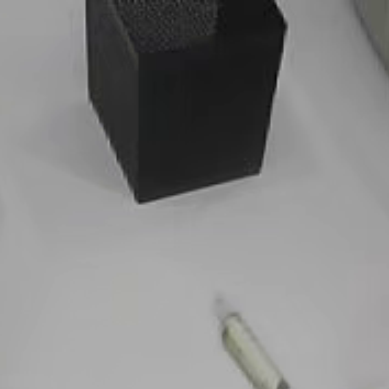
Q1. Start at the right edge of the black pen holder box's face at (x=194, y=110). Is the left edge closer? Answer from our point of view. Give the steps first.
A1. Normal (right, down, forward): (0.34, 0.79, -0.51)
Result: yes

